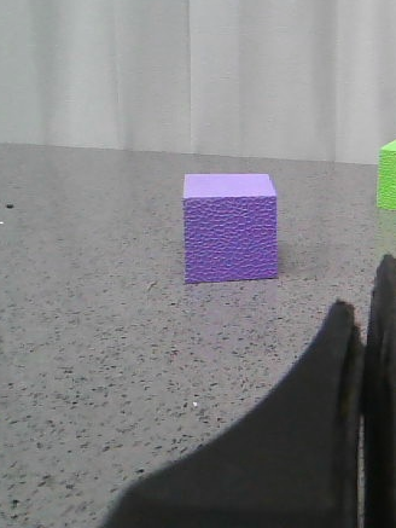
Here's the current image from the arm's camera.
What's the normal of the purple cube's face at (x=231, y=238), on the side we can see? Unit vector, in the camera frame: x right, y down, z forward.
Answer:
(0.01, 0.38, -0.92)
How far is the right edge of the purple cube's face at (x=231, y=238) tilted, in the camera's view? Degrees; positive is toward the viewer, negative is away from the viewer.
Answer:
-3
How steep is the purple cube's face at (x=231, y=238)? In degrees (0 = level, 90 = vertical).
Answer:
90°.
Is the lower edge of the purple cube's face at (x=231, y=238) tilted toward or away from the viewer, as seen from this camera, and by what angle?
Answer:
20° away from the viewer.
